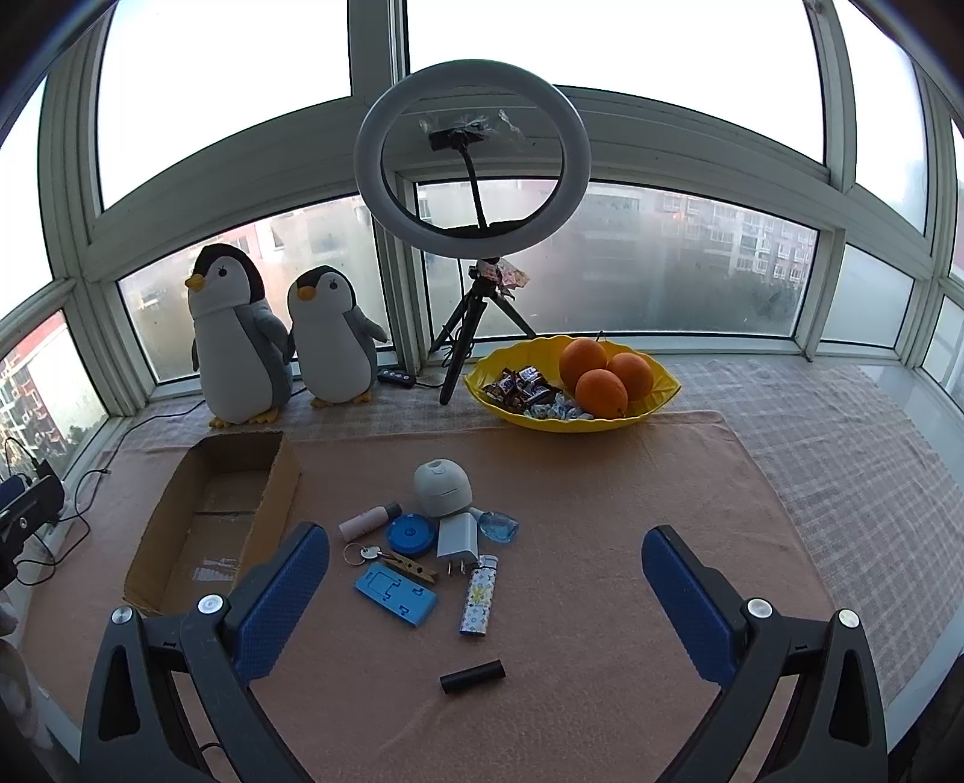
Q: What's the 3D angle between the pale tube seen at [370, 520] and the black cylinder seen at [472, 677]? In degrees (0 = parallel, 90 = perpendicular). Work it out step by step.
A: Ends: right [400, 506]; left [341, 534]
Axis, left to right (right, down, forward): [0.81, -0.31, 0.50]
Other ends: right [503, 667]; left [441, 686]
Other axis, left to right: [0.94, -0.24, 0.24]
Result: 17°
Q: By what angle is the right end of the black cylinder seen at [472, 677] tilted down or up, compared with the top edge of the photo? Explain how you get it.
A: Ends: right [503, 667]; left [441, 686]
Result: 17° up
